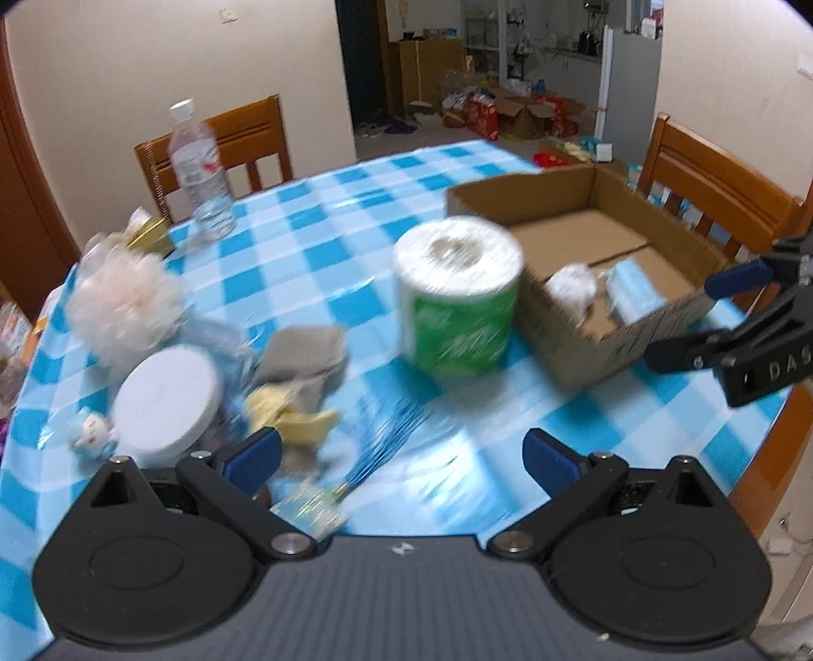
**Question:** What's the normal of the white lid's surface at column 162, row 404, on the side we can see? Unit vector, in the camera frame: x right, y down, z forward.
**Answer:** (-0.05, -0.69, -0.72)

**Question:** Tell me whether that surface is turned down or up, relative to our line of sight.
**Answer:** Up

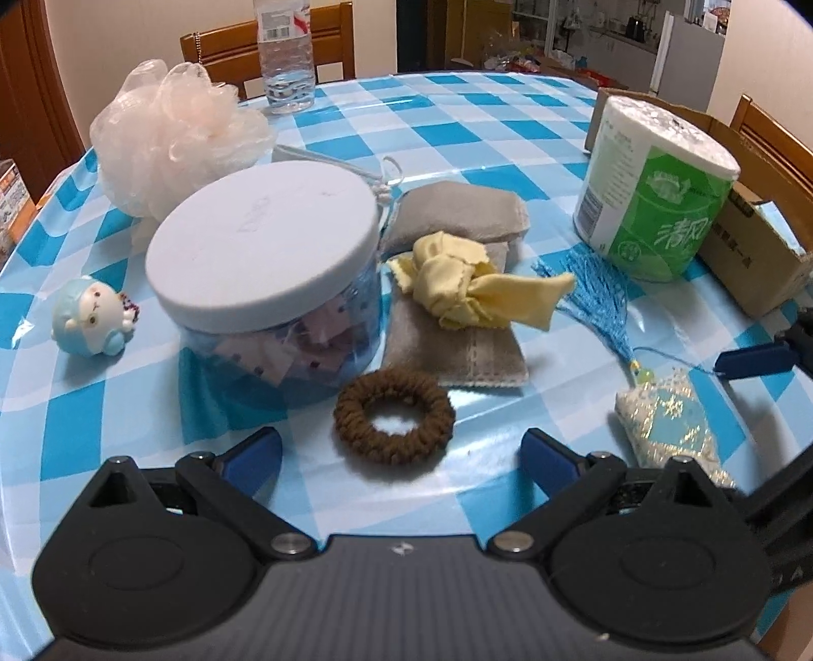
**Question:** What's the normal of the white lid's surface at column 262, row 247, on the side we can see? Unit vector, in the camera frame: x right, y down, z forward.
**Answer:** (0.02, -0.61, -0.79)

